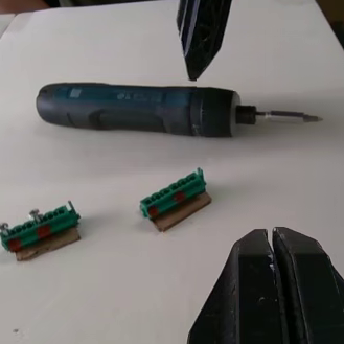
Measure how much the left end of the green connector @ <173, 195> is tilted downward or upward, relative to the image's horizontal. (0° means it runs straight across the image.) 27° down
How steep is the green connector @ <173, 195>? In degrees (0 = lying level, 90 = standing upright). 0°
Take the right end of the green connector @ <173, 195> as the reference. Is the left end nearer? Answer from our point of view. yes
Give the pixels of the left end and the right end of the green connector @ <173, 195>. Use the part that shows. <141, 211> and <205, 178>
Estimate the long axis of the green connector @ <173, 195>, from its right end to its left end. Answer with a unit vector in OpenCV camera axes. (-0.87, 0.43, -0.24)
